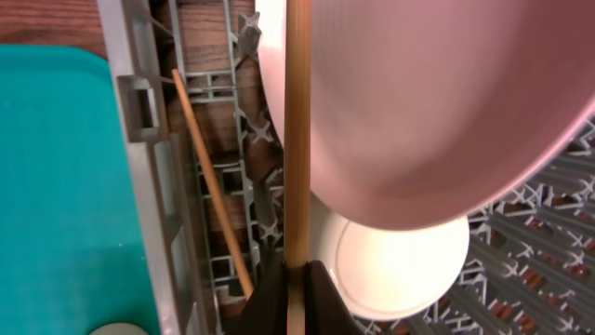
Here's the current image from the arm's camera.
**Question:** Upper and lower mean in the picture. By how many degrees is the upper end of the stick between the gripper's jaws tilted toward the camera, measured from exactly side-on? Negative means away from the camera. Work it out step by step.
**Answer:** Ends: upper x=297, y=0; lower x=298, y=334
Axis, lower to upper (right, down, forward): x=0.00, y=-0.99, z=-0.15
Result: 11

